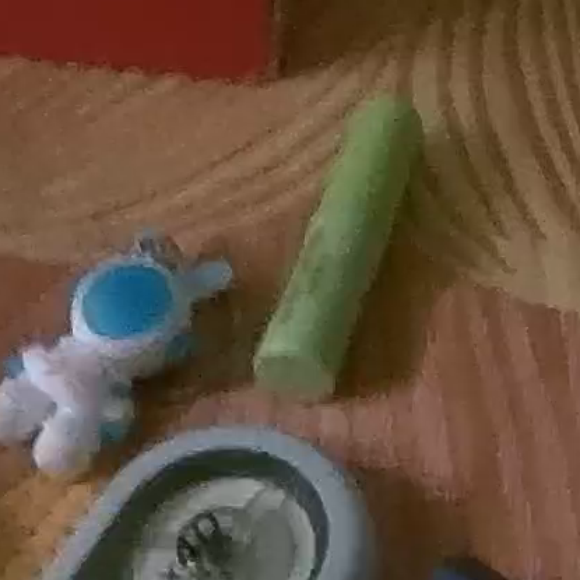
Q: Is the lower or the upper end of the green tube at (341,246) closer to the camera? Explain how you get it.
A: Ends: upper (398,95); lower (283,396)
Axis, lower to upper (right, down, forward): (0.30, -0.72, 0.63)
Result: lower
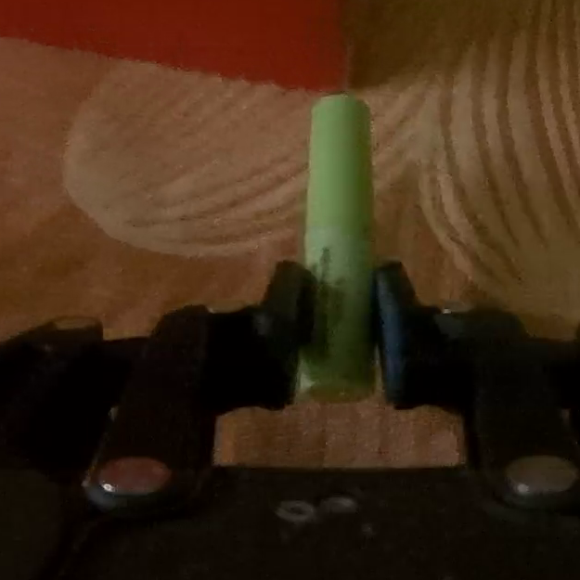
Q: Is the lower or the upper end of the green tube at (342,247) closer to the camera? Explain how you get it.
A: Ends: upper (339,95); lower (345,399)
Axis, lower to upper (right, down, forward): (0.03, -0.85, 0.53)
Result: lower
